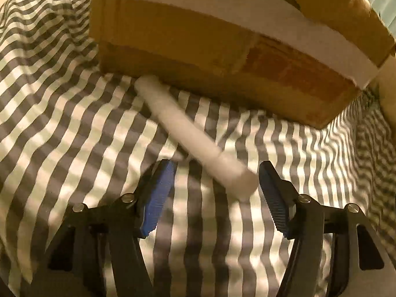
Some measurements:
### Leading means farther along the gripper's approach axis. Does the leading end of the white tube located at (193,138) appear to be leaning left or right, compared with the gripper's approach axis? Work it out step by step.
Ends: upper (139,78); lower (251,195)
Axis, lower to upper (right, down, forward): [-0.68, -0.71, 0.15]
Fingers: [0.08, -0.42, 0.90]
Result: left

